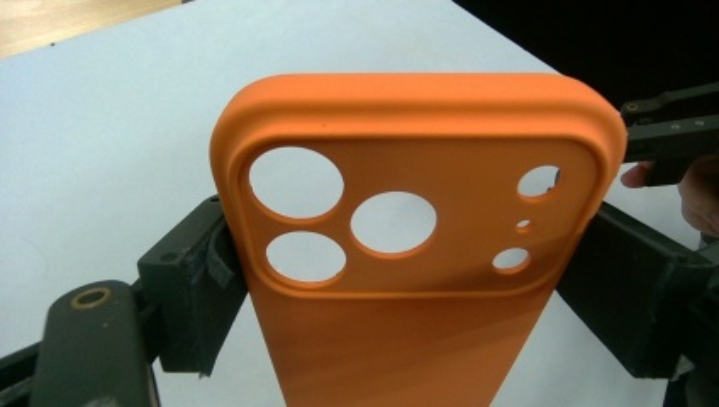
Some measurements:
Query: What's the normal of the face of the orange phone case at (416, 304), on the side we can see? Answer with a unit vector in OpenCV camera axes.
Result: x=0.01, y=0.60, z=-0.80
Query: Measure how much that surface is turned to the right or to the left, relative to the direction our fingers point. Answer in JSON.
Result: {"direction": "right", "degrees": 1}
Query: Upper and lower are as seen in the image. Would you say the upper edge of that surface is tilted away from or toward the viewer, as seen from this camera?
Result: toward
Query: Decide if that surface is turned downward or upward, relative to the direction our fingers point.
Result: down
